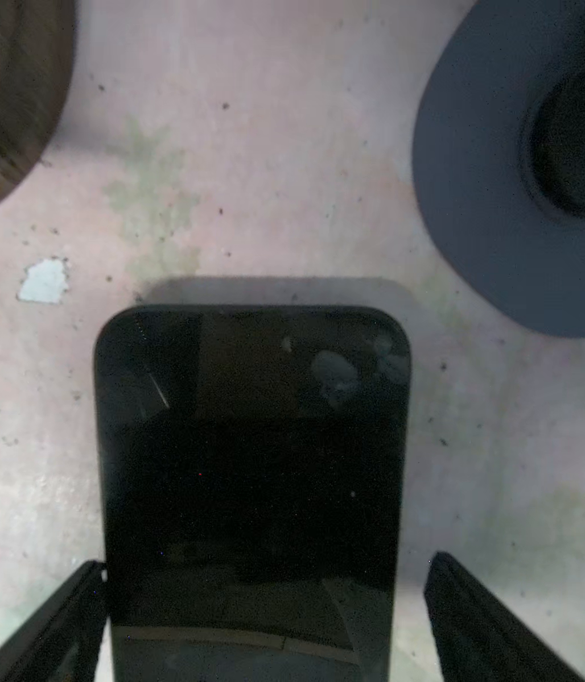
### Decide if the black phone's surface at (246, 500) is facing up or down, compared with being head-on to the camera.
down

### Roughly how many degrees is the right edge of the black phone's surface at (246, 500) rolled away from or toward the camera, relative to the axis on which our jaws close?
away by 2°

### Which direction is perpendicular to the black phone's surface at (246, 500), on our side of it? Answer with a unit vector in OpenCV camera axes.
(0.12, 0.10, -0.99)

